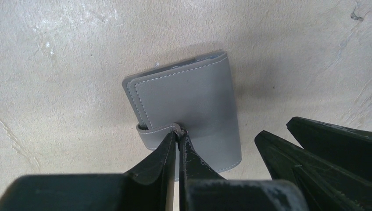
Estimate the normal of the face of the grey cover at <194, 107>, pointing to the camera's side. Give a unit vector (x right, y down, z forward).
x=0.13, y=0.45, z=-0.89

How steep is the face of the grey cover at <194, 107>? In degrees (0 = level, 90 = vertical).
3°

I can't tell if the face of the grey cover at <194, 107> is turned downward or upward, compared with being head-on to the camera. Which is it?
down

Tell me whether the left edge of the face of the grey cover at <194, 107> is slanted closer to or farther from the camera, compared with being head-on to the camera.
closer

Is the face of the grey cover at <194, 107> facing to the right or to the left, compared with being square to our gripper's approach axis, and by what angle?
8° right

